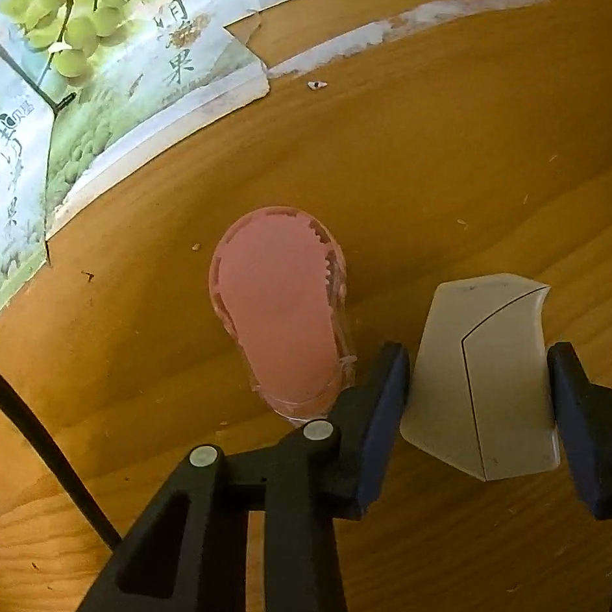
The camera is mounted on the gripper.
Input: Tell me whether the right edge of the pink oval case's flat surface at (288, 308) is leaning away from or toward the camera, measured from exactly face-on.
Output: Toward
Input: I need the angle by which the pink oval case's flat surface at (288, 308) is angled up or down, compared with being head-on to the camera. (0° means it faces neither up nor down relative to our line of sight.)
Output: Up by 7 deg
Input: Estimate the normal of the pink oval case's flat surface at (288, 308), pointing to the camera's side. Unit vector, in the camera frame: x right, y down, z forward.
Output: (-0.25, -0.13, -0.96)
